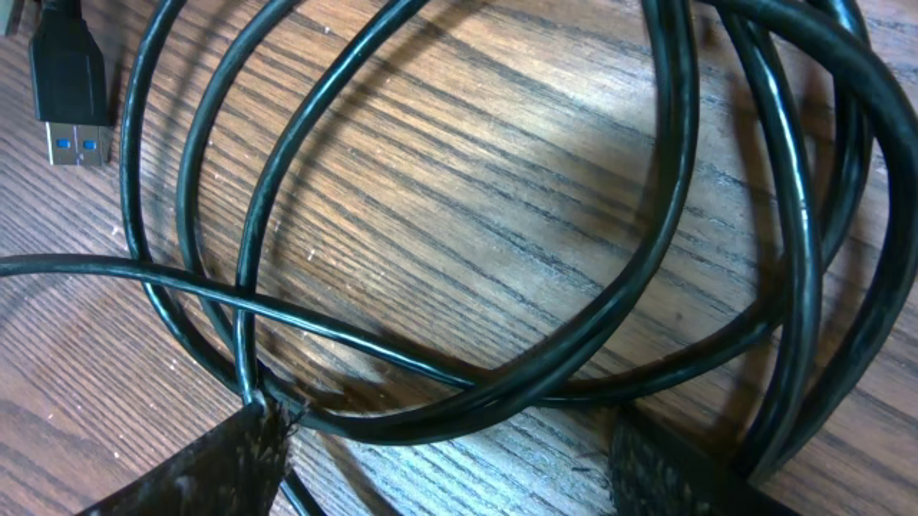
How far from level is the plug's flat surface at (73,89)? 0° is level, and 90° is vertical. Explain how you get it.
Normal (right, down, forward): x=0.50, y=0.32, z=-0.80
Up: x=-0.32, y=0.07, z=-0.94
Result: 52 degrees.
